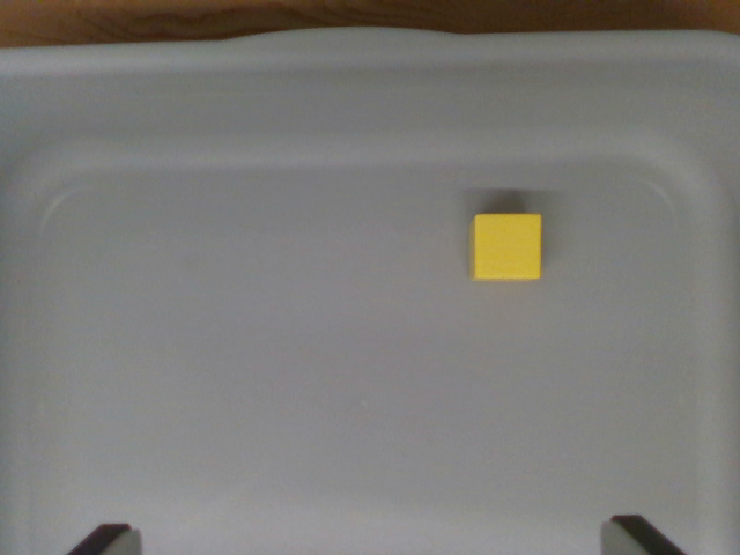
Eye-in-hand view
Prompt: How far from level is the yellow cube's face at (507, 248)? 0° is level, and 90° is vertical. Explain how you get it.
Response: Normal (right, down, forward): (-0.04, 0.01, -1.00)
Up: (-0.03, -0.01, -1.00)
Result: 1 degree

